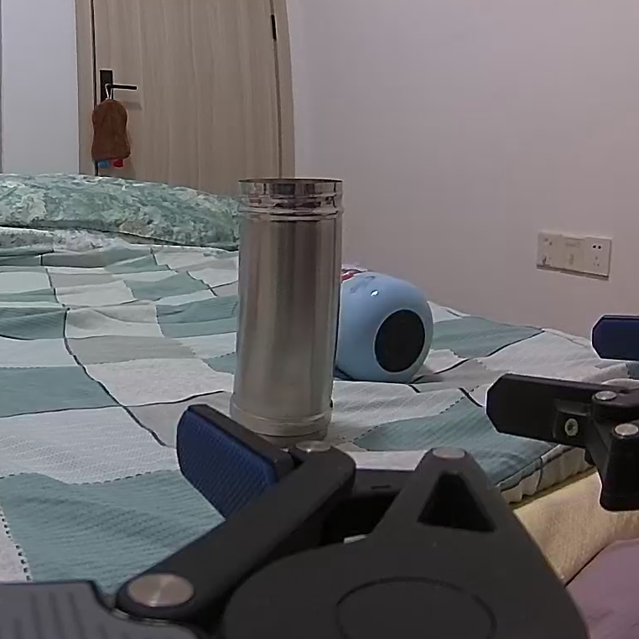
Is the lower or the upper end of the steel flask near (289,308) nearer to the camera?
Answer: the upper end
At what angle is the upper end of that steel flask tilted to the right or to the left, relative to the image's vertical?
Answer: to the right by 4°
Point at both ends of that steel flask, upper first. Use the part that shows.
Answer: (294,178) and (275,438)
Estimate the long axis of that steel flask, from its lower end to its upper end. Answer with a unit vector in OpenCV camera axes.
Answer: x=0.08, y=-0.98, z=-0.18
